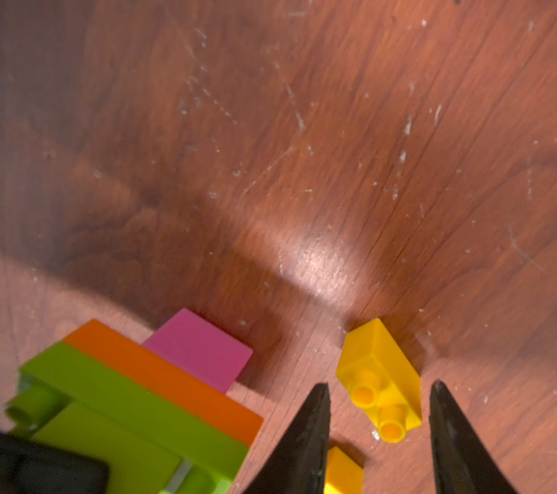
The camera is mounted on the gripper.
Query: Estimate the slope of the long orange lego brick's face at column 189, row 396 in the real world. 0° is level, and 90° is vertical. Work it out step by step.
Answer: Normal (right, down, forward): [0.44, -0.77, -0.46]
Up: [-0.41, 0.36, -0.84]
Result: 86 degrees
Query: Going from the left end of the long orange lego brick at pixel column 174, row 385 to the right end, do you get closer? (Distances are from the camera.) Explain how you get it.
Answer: Ends: right column 257, row 433; left column 76, row 327
Axis, left to right (right, down, forward): [0.82, 0.55, -0.17]
Result: yes
